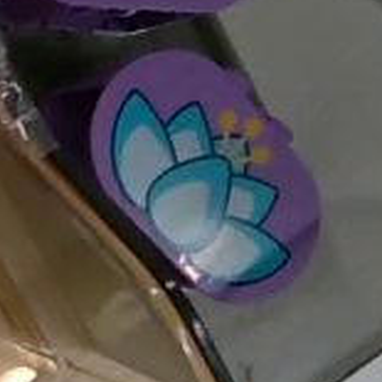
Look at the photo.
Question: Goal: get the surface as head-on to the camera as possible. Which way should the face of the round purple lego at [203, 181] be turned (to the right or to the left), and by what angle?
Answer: turn it to the left by 34 degrees

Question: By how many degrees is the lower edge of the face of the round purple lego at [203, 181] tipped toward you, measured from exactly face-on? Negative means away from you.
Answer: 0

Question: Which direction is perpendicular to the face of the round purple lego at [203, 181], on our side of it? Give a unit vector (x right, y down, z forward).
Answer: (0.54, 0.01, -0.84)

